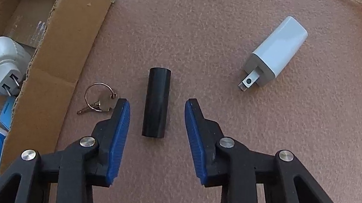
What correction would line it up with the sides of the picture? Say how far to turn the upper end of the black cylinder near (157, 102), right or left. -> turn it left by 8 degrees
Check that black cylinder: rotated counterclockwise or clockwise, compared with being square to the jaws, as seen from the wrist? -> clockwise
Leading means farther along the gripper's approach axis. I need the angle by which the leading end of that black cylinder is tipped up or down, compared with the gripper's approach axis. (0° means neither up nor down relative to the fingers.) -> up by 56 degrees
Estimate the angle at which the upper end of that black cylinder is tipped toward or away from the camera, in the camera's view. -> away by 5 degrees
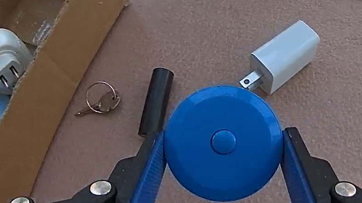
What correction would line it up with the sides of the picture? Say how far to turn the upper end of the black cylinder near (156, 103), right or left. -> turn it left by 15 degrees
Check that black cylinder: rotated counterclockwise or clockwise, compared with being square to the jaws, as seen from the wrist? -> clockwise
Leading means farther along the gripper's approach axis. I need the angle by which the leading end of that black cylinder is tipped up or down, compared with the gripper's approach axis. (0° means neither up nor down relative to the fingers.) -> up by 45 degrees
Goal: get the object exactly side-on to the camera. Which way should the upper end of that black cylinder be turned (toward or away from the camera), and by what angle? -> turn it toward the camera by 19 degrees
